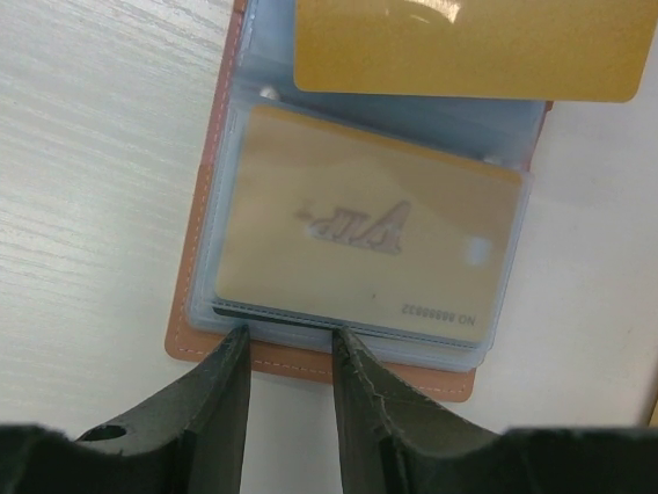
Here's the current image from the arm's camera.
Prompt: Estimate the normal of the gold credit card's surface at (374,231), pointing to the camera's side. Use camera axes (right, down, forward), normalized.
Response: x=0.26, y=0.06, z=-0.96

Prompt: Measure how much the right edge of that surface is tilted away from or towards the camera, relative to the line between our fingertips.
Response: away by 12°

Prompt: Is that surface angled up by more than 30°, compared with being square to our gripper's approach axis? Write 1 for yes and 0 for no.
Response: 1

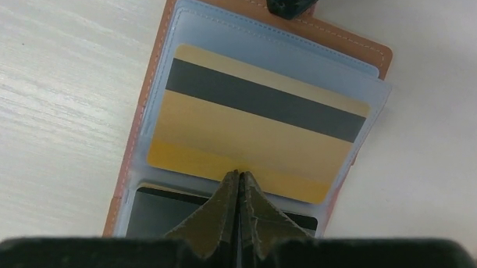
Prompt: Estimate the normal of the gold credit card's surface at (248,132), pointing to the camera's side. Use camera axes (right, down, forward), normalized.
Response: x=0.12, y=0.34, z=-0.93

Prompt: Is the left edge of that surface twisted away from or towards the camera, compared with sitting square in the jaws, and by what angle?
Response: towards by 7°

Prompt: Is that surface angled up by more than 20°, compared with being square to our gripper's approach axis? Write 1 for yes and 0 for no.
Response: 1

